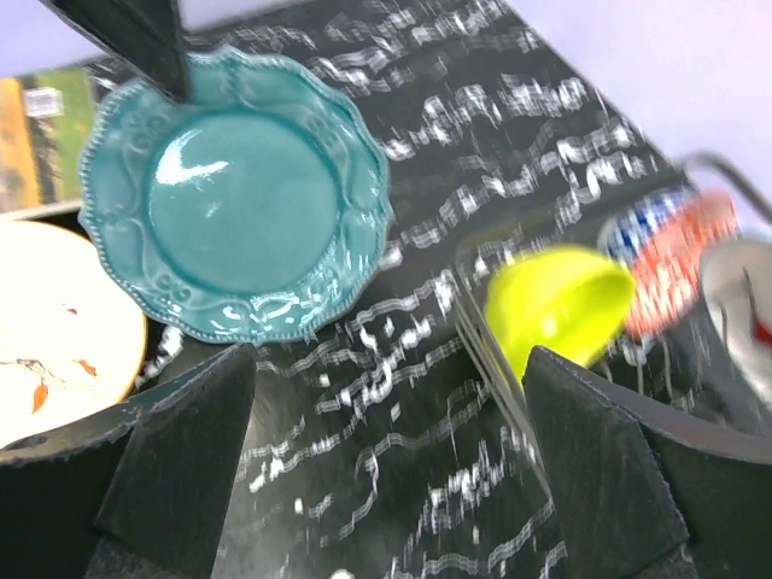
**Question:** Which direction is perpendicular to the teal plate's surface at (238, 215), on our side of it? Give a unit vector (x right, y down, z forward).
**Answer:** [0.20, 0.41, -0.89]

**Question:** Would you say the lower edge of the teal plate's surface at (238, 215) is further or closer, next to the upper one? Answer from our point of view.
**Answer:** further

